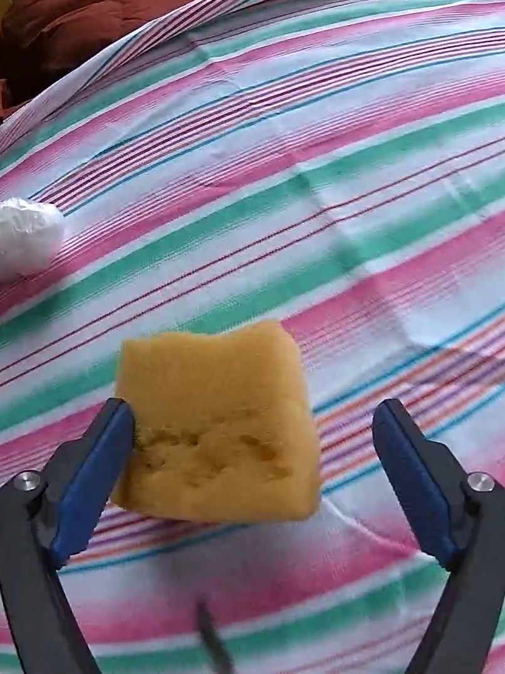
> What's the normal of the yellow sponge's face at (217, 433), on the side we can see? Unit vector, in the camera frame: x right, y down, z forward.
(-0.24, -0.26, -0.94)
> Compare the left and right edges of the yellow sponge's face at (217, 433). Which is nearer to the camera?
Right
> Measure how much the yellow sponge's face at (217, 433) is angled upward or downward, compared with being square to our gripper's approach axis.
36 deg up
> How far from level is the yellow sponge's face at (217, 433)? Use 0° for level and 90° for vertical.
5 deg
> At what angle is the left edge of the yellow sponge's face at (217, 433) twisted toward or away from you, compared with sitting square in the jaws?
14 deg away
